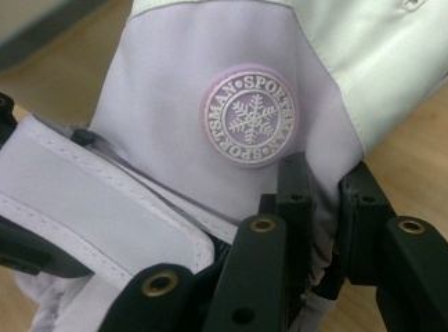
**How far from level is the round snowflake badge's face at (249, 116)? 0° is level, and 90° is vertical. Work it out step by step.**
Normal (right, down, forward): [-0.04, 0.28, -0.96]
Up: [-0.32, -0.49, -0.81]
Result: 49 degrees

